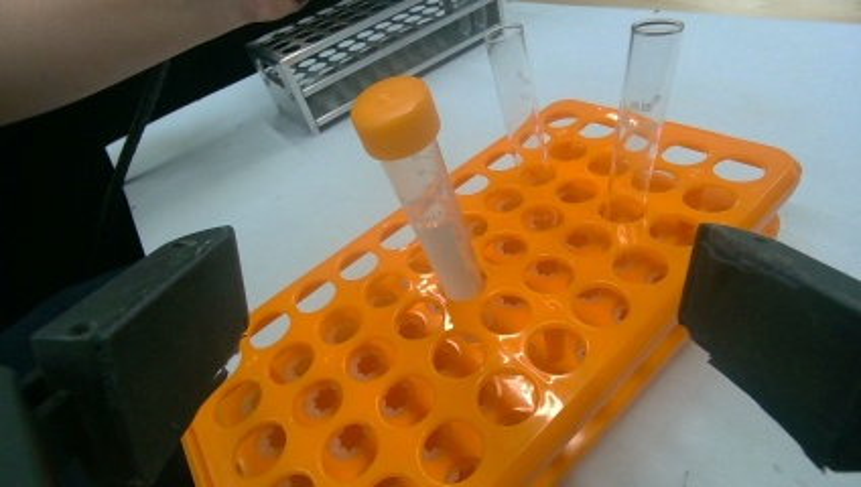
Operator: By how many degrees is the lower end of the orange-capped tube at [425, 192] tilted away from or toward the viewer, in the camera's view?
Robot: Away from the viewer by 47 degrees
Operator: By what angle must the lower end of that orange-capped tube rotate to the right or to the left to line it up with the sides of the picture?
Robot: Turn it to the left by 22 degrees
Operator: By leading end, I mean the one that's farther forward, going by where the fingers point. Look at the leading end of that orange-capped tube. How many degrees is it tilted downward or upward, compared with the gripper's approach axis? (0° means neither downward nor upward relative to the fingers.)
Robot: Downward by 56 degrees
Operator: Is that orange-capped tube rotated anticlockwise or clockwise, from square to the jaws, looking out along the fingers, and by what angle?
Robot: Anticlockwise by 19 degrees
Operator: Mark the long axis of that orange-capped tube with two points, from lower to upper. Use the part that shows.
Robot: [468, 299] and [380, 81]
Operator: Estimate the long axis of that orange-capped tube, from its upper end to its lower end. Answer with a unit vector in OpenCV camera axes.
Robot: [0.26, 0.59, 0.76]
